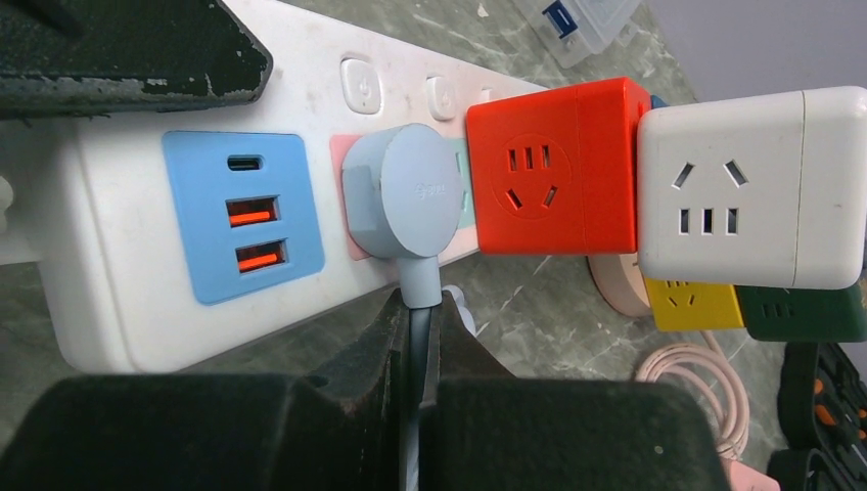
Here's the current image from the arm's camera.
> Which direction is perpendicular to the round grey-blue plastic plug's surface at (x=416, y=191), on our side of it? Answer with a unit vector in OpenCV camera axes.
x=0.72, y=-0.03, z=-0.70
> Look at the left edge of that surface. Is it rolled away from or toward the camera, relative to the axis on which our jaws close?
toward
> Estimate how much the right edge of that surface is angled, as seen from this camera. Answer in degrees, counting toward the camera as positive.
-44
